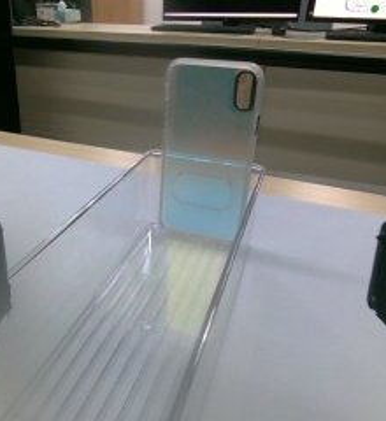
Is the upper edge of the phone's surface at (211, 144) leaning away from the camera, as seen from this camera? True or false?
false

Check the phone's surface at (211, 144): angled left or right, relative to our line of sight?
left

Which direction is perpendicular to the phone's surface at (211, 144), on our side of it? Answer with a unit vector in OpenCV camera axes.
(-0.25, 0.44, -0.86)

